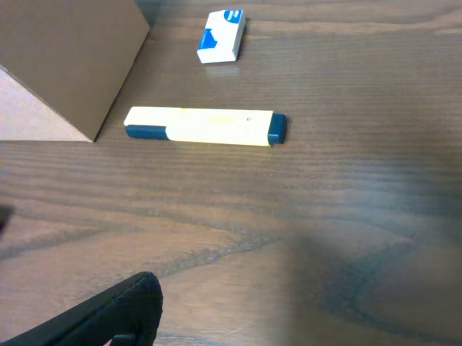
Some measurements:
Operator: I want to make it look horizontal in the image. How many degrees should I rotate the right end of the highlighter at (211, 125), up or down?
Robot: Turn it up by 2 degrees.
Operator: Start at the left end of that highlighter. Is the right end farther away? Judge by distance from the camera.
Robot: No.
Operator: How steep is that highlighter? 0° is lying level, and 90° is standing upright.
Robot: 0 degrees.
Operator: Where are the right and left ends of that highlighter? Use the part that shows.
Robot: (286, 127) and (124, 123)
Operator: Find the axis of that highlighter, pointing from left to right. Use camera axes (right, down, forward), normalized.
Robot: x=0.92, y=0.05, z=-0.39
